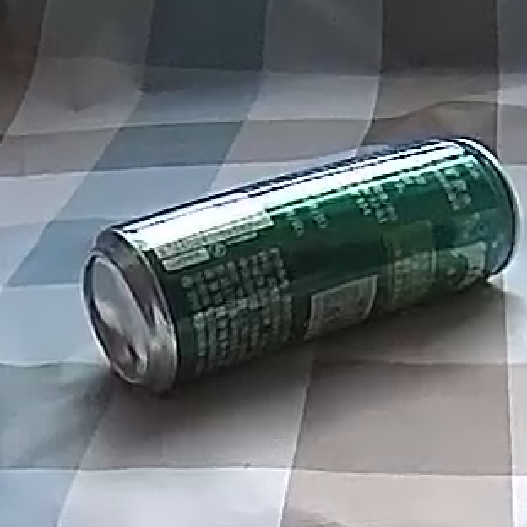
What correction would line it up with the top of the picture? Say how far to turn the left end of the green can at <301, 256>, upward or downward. turn it 20° up
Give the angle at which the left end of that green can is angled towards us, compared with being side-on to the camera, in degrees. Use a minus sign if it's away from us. 29
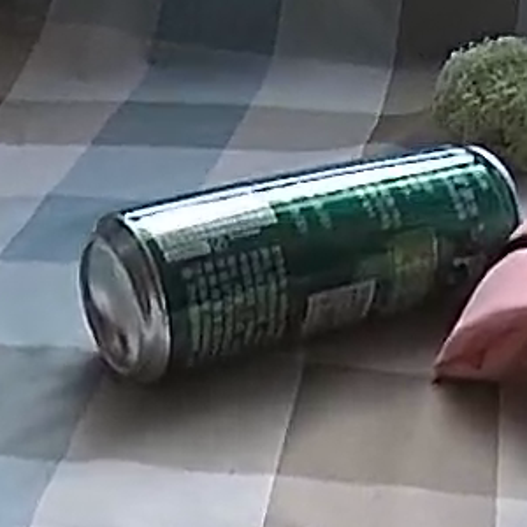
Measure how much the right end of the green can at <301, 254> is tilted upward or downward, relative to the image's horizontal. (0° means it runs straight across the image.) 15° up
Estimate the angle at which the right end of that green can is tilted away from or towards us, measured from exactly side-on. 29° away
